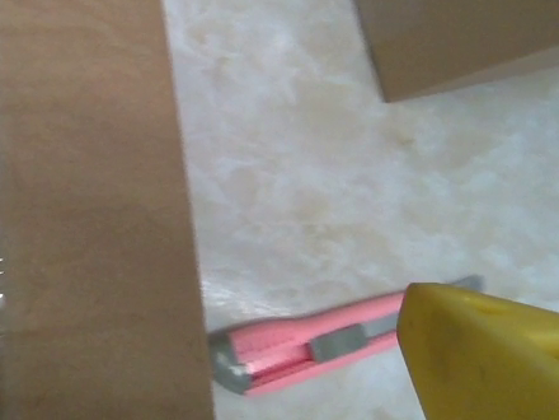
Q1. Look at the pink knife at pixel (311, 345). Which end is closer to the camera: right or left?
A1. The left end.

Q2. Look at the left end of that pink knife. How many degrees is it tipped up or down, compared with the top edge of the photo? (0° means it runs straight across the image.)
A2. 18° down.

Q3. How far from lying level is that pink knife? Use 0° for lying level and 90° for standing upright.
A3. 1°.

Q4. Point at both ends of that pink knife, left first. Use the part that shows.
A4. (214, 376) and (412, 312)

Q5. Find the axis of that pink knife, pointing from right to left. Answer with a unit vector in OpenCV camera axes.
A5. x=-0.89, y=0.25, z=-0.38

